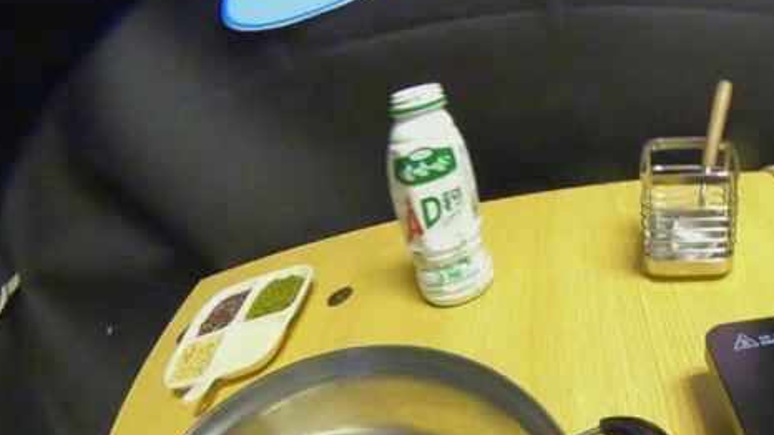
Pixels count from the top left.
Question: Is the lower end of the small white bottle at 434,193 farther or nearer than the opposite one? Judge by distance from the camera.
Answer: farther

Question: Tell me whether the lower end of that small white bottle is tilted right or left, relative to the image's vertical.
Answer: right

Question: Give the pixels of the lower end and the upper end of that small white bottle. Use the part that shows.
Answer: 466,300 and 413,86

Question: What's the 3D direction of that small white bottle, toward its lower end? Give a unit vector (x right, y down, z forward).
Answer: x=0.32, y=0.92, z=0.24

